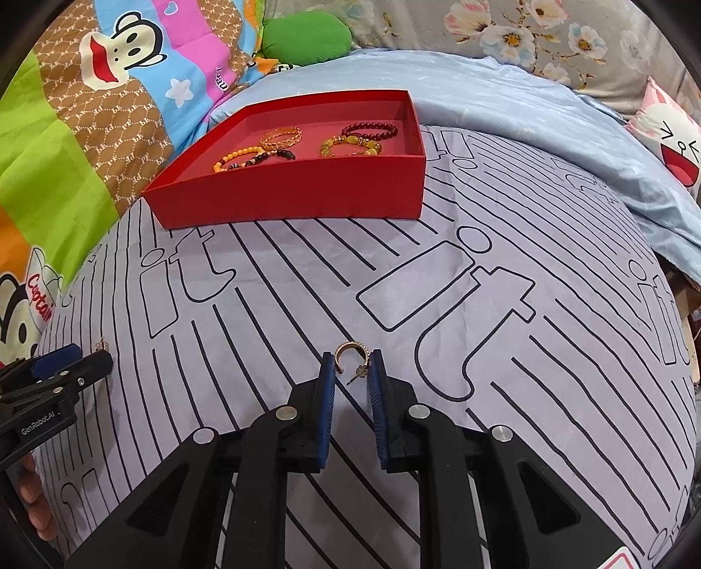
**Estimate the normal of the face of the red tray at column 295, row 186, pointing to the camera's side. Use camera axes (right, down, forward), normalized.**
x=-0.12, y=0.81, z=-0.58

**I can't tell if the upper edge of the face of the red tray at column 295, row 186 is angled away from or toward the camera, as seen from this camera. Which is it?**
Toward

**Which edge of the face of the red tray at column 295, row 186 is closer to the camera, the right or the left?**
Right

